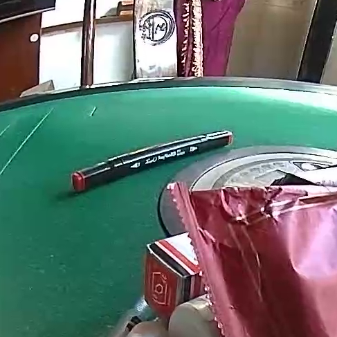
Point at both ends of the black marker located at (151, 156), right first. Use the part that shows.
(233, 136) and (72, 183)
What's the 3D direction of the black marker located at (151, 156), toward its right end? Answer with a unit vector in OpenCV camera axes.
(0.81, -0.22, 0.54)
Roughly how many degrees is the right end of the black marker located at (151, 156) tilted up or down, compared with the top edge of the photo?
16° up
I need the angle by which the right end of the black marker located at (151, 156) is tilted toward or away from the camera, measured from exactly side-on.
32° away from the camera
